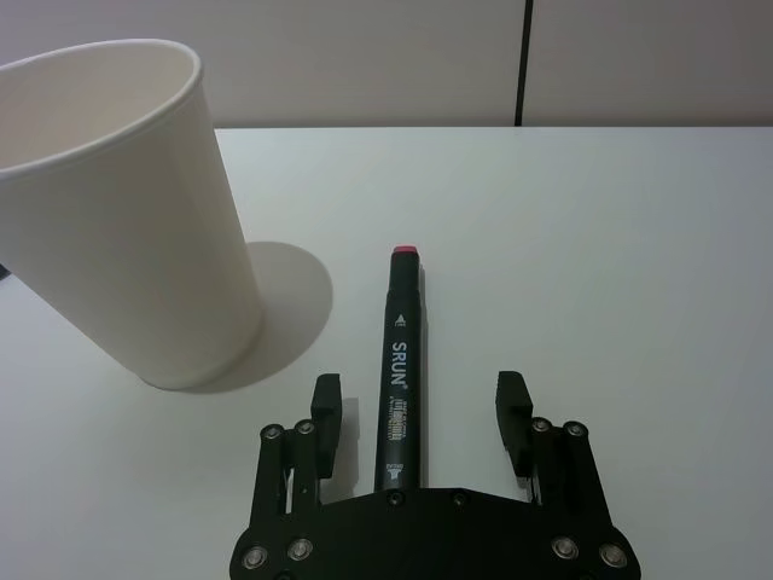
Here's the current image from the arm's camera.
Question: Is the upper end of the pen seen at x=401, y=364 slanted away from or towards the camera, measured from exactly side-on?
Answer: away

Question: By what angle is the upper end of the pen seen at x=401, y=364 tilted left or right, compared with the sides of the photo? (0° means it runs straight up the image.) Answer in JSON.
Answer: {"direction": "right", "degrees": 1}

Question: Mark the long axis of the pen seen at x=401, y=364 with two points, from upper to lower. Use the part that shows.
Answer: x=403, y=245 and x=398, y=492

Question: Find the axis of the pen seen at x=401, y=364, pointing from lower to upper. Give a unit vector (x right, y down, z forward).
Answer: x=0.04, y=-0.72, z=0.70

